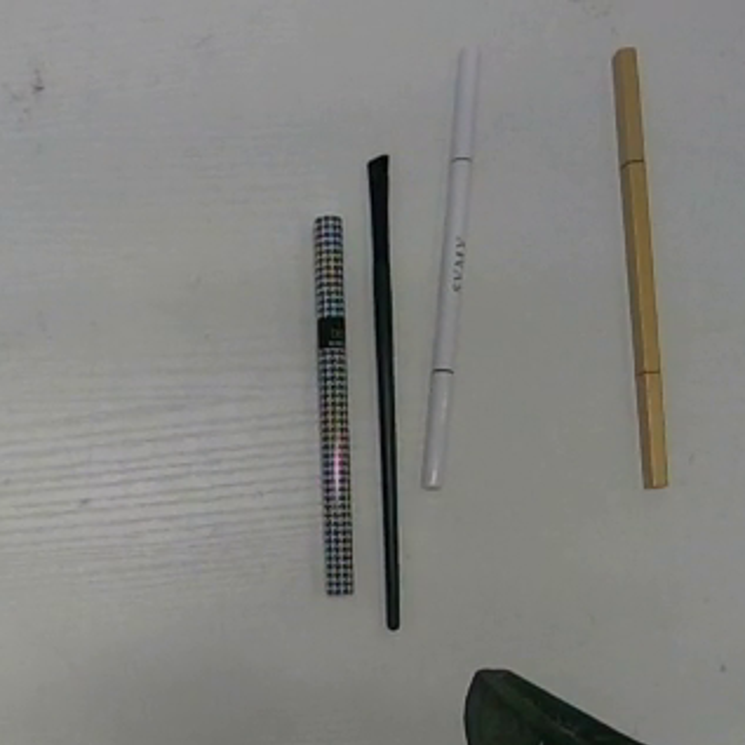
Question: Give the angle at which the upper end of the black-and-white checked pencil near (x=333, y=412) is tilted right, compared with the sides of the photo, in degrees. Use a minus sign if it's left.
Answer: -2

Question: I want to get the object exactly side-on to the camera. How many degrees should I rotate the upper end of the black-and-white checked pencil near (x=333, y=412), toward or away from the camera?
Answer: Turn it toward the camera by 9°.

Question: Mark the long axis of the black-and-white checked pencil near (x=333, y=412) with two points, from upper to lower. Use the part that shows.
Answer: (x=326, y=216) and (x=340, y=595)

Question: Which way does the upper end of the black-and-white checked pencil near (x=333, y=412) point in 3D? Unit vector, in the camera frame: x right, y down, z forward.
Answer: x=-0.05, y=-0.98, z=0.19

